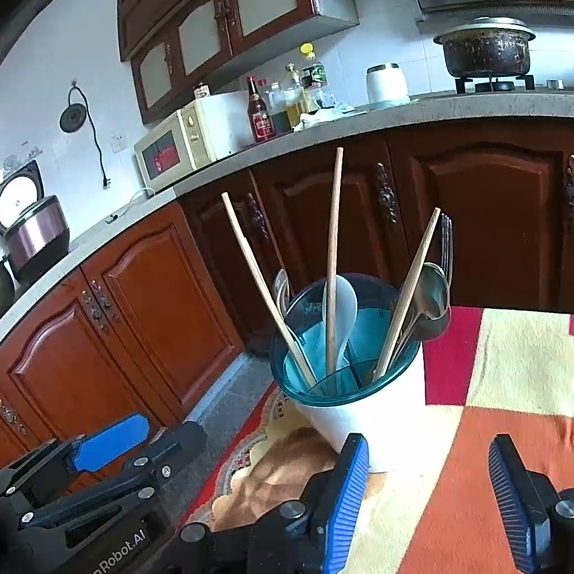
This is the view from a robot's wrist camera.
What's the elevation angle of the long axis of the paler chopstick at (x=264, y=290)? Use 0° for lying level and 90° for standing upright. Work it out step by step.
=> Ends: lower (x=314, y=385); upper (x=222, y=192)
Axis, upper to lower (right, down, forward): (0.44, 0.90, 0.04)
Up: (-0.37, -0.85, -0.38)
Result: 70°
